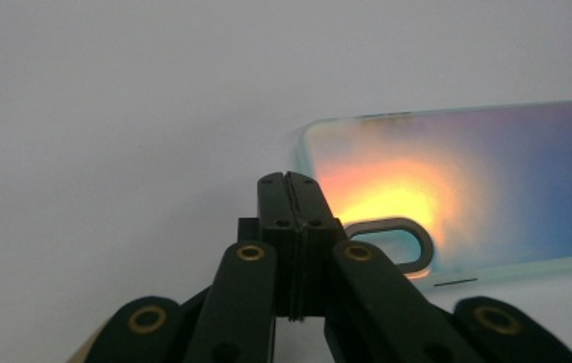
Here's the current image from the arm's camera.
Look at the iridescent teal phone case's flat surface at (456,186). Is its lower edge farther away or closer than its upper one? closer
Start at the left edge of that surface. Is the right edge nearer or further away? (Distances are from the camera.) further away
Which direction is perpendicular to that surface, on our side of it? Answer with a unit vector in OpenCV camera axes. (0.10, -0.50, -0.86)
